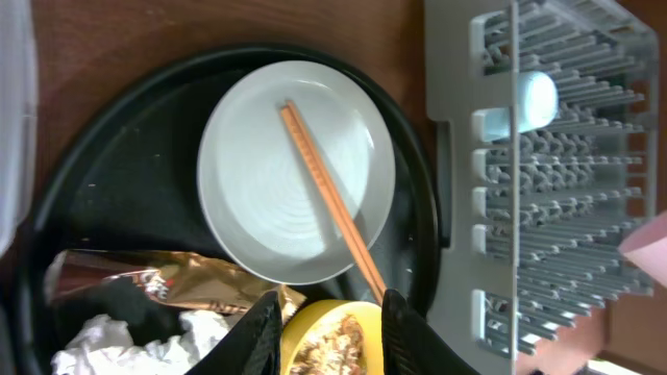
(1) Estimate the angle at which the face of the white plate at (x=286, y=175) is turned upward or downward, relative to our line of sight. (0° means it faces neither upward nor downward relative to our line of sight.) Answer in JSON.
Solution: {"direction": "down", "degrees": 1}
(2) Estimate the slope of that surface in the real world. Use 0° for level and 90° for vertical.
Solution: 3 degrees
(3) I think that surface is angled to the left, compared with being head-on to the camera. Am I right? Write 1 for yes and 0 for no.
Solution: 0
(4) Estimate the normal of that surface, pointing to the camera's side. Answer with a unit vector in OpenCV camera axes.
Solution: [0.57, 0.05, -0.82]
